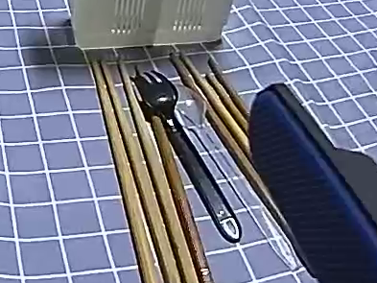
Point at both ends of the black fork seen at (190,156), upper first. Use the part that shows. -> (142,69) and (236,242)
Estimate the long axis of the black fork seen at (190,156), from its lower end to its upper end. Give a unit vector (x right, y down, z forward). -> (-0.42, -0.74, 0.52)
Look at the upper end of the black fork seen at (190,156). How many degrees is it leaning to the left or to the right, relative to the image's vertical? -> 29 deg to the left.
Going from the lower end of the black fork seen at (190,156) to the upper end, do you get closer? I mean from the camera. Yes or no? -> No.
